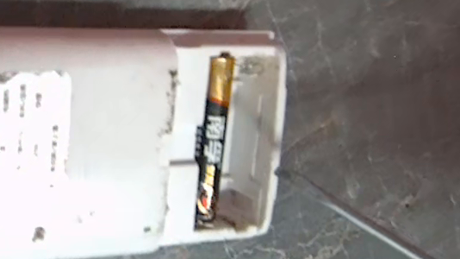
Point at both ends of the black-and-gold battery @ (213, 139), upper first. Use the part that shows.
(224, 52) and (202, 229)

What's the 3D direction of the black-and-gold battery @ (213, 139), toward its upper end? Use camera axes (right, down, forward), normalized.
x=0.16, y=-0.96, z=-0.21

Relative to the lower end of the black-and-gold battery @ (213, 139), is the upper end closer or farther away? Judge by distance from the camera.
Closer

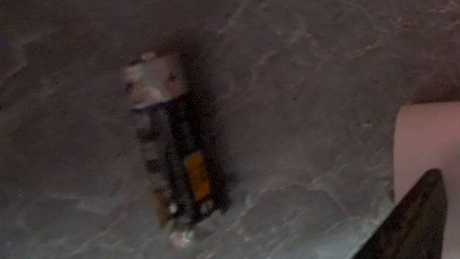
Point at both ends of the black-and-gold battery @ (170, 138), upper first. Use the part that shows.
(145, 54) and (195, 224)

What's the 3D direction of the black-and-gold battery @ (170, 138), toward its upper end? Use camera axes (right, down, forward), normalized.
x=-0.31, y=-0.92, z=-0.23

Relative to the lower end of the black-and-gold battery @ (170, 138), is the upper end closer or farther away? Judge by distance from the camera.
Closer

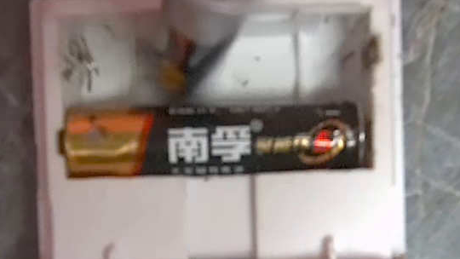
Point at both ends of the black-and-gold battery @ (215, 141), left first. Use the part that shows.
(59, 145) and (369, 137)

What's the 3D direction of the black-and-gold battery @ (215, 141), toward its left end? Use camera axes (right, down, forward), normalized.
x=-1.00, y=0.03, z=0.00

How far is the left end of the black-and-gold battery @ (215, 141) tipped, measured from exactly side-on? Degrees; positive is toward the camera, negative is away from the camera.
-2

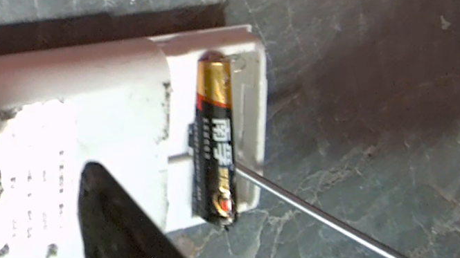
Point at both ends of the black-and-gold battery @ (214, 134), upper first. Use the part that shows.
(213, 53) and (215, 224)

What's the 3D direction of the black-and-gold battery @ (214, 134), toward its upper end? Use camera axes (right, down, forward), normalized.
x=0.08, y=-0.92, z=-0.37

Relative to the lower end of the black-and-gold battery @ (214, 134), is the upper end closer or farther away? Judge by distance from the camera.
Closer

